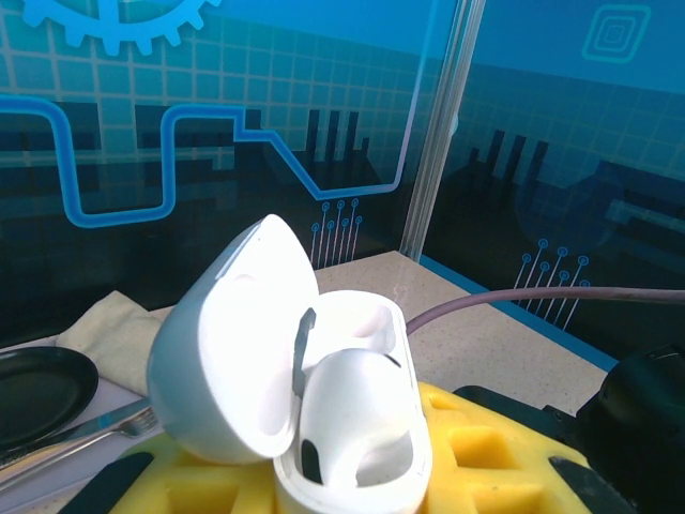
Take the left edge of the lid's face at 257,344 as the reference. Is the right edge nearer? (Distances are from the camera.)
No.
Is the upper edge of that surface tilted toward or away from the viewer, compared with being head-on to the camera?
Away.
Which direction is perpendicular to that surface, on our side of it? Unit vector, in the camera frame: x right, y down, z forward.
(0.85, -0.43, -0.31)
